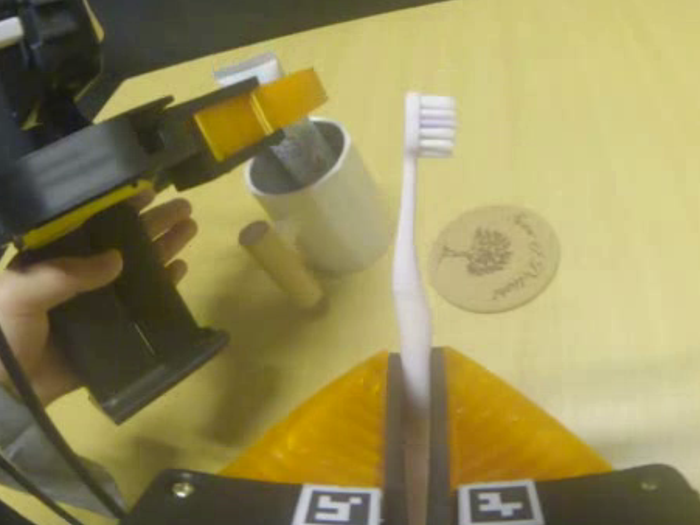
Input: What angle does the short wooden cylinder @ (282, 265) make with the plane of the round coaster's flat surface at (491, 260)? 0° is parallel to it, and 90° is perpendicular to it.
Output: 87 deg
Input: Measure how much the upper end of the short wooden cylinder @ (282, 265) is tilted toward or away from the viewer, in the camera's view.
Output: 47 deg toward
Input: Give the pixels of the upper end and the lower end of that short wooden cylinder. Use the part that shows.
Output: (248, 224) and (317, 304)
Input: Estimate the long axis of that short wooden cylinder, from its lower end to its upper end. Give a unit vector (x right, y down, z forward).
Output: x=-0.32, y=-0.54, z=-0.77
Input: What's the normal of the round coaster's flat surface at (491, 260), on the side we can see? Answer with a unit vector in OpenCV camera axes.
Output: x=-0.34, y=-0.50, z=-0.80
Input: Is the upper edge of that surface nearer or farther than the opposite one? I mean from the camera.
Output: farther
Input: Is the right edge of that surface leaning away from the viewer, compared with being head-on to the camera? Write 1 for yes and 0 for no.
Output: 0
